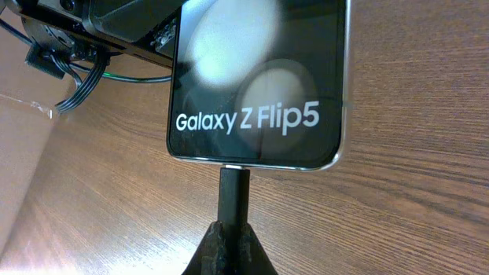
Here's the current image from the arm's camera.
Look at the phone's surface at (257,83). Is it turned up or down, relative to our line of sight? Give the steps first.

Normal (right, down, forward): (-0.50, -0.08, -0.86)
Result: up

